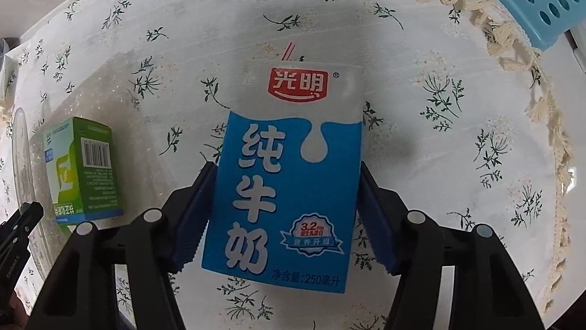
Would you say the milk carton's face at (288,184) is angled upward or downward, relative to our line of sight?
Up.
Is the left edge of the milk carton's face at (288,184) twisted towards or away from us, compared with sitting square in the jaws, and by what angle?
Away by 6 deg.
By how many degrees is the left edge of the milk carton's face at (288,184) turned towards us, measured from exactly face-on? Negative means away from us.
-5
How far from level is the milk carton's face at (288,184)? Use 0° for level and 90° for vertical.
15 deg.
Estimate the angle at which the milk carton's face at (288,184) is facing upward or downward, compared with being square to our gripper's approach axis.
Up by 42 deg.
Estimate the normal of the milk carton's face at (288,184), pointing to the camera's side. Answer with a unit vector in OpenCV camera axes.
x=-0.08, y=-0.24, z=-0.97
